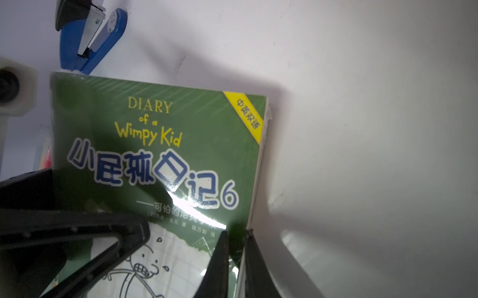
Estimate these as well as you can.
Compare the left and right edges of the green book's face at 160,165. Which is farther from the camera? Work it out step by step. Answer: Normal (right, down, forward): x=-0.22, y=0.07, z=-0.97
Result: left
